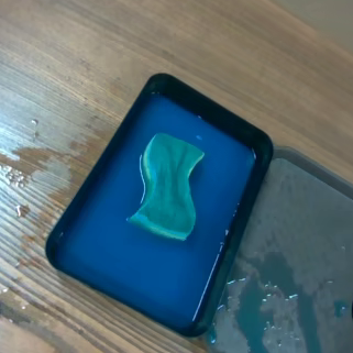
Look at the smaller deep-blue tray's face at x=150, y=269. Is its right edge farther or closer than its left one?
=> farther
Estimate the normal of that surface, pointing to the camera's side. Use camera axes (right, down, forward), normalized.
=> (0.30, -0.33, -0.90)
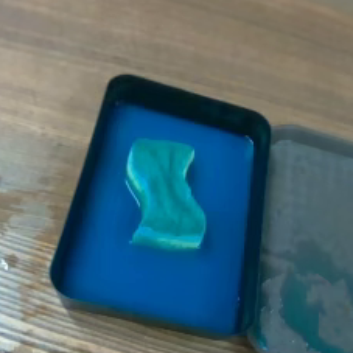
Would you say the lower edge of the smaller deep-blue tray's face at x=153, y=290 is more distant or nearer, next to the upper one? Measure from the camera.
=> nearer
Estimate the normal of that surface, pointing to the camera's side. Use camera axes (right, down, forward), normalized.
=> (0.21, -0.56, -0.80)
